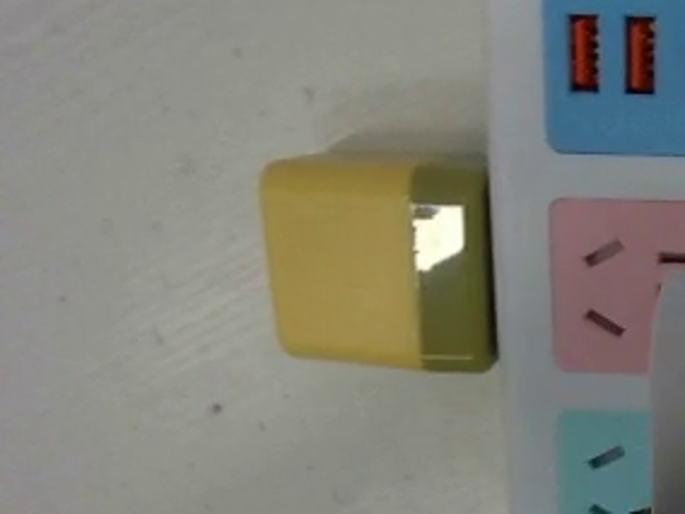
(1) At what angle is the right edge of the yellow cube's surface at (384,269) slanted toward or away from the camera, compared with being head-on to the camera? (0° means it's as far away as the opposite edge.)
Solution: 20° toward.
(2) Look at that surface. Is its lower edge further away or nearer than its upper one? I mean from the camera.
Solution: Further away.
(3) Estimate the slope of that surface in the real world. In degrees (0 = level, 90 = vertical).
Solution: 1°.
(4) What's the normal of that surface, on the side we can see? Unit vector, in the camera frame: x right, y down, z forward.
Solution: x=-0.38, y=0.19, z=-0.91
